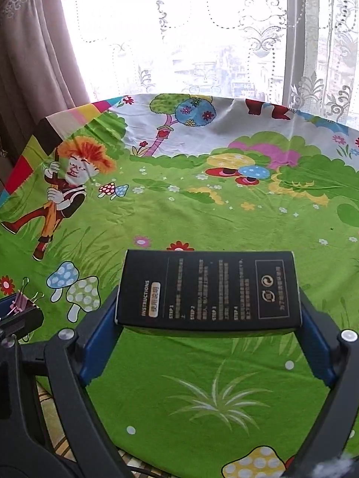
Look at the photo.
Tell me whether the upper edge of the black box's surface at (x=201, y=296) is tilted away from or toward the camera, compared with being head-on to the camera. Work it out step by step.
Normal (right, down, forward): (-0.18, -0.43, -0.88)
Result: Away from the camera

